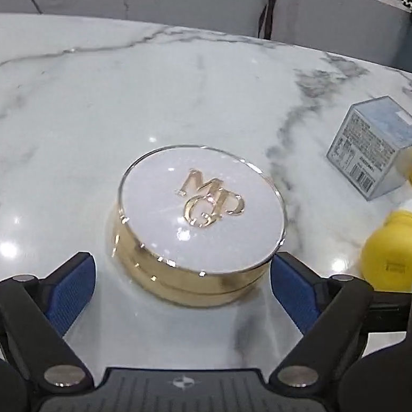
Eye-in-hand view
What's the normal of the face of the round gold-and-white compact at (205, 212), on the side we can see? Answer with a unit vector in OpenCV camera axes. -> x=0.22, y=-0.63, z=-0.74
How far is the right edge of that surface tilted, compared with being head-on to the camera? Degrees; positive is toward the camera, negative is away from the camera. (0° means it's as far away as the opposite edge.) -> -16
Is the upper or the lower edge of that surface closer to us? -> the lower edge
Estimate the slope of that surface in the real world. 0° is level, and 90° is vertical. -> 1°
